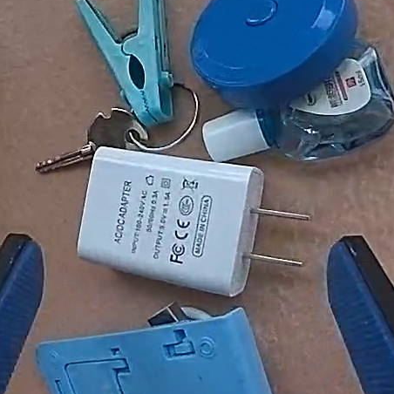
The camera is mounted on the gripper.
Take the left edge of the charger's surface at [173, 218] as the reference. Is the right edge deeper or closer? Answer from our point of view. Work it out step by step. Normal (right, down, forward): x=-0.29, y=-0.06, z=-0.96
Result: Closer
